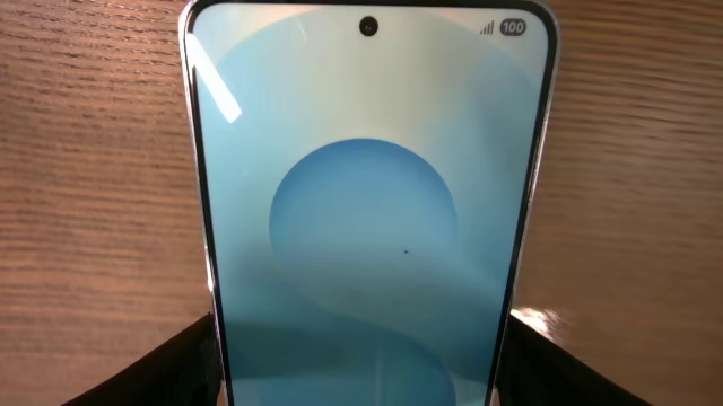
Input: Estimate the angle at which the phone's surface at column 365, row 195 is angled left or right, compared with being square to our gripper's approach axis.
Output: Right by 1°.
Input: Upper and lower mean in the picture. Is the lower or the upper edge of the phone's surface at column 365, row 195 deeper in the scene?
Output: The lower edge.
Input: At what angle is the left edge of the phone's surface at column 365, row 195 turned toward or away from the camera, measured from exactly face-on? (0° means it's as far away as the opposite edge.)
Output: Toward the camera by 1°.
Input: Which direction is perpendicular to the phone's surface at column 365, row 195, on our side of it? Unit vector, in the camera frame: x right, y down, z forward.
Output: (0.01, 0.30, -0.96)
